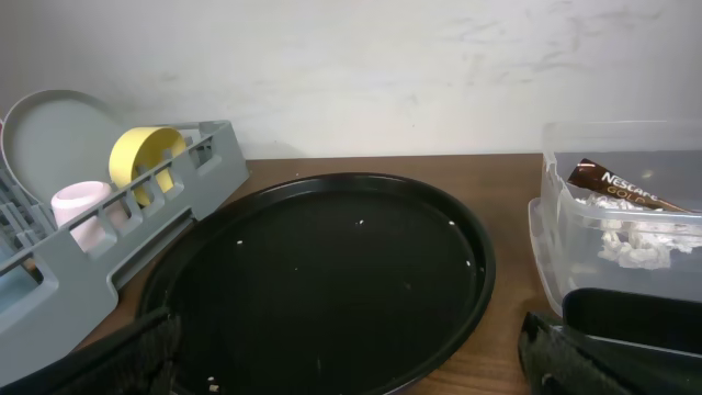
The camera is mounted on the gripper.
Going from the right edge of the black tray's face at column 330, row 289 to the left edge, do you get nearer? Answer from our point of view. no
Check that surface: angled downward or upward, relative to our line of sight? up
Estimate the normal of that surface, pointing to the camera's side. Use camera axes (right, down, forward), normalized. [-0.14, -0.86, -0.49]
